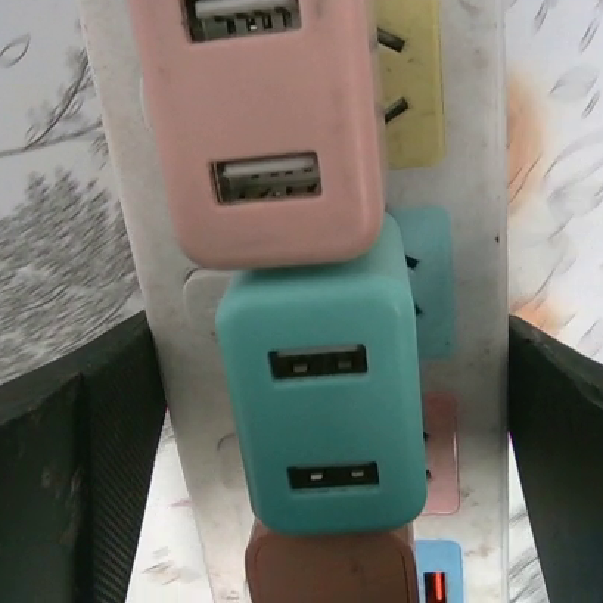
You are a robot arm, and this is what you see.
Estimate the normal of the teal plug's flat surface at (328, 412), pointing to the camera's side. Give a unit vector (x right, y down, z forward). (-0.07, 0.35, -0.93)
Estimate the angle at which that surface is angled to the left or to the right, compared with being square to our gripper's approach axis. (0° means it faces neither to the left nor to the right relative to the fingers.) 0°
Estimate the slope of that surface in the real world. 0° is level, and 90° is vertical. 4°
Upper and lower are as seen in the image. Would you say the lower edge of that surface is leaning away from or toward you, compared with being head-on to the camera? away
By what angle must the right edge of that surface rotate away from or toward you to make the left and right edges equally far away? turn it away from me by 2°
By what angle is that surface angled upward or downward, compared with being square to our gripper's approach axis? up by 34°
